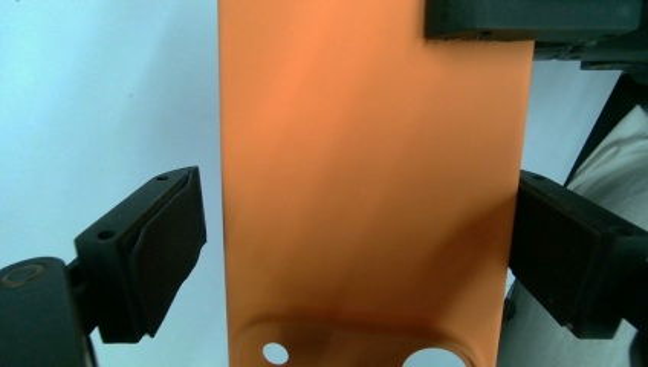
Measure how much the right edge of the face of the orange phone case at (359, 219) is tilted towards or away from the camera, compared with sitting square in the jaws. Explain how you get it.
Normal (right, down, forward): x=-0.05, y=0.25, z=-0.97
Line between the fingertips: x=1.00, y=0.00, z=0.00
Result: 3 degrees towards
